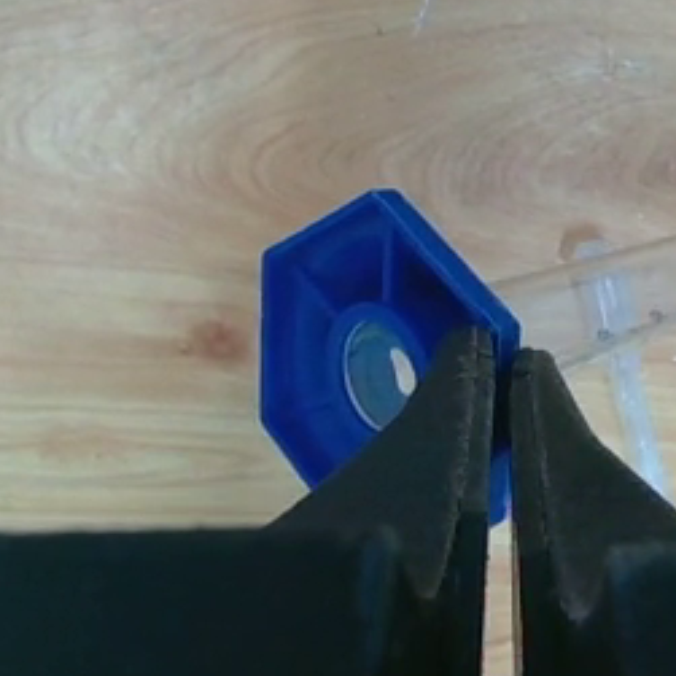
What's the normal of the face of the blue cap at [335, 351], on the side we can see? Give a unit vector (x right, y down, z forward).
(-0.42, 0.20, -0.89)
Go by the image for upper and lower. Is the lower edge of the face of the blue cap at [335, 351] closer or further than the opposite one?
further
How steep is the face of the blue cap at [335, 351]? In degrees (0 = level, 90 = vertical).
32 deg
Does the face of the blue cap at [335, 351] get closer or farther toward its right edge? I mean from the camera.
closer
